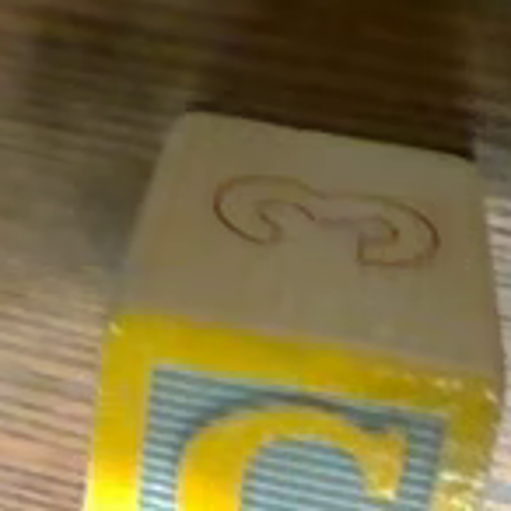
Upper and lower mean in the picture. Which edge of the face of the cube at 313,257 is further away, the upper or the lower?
The upper edge.
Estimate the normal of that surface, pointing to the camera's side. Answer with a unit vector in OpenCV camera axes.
[0.11, -0.77, -0.63]
